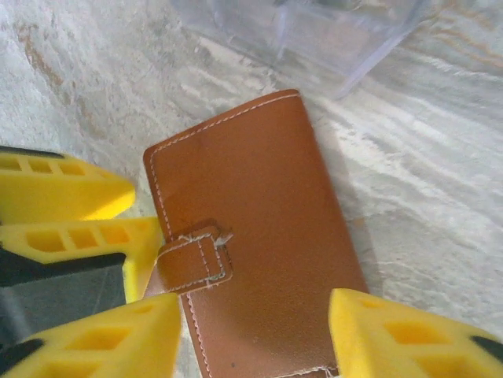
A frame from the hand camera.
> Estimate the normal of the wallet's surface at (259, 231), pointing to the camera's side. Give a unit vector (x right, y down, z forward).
(-0.21, -0.09, -0.97)
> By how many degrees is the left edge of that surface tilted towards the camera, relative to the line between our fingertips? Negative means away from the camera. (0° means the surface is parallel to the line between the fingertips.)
-12
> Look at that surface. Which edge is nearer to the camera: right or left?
the right edge
